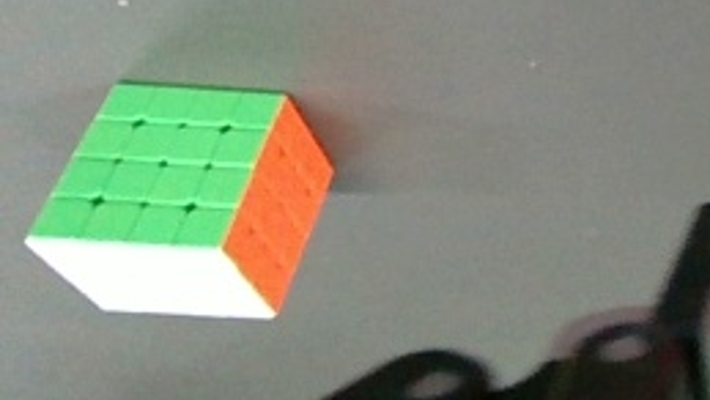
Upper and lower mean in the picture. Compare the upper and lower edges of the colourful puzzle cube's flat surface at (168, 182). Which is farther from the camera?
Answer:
upper
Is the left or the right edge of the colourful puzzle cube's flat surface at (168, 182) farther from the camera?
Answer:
left
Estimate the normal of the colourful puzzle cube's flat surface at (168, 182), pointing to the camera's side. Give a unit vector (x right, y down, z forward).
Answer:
[-0.25, -0.44, -0.86]
